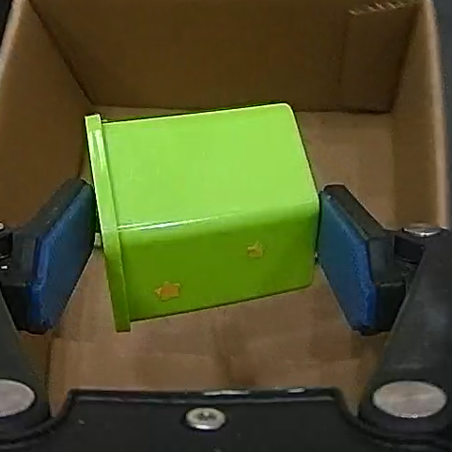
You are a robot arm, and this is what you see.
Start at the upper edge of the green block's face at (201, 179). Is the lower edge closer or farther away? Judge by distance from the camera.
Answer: Closer.
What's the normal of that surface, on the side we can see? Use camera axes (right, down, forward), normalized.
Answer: [0.04, -0.41, -0.91]
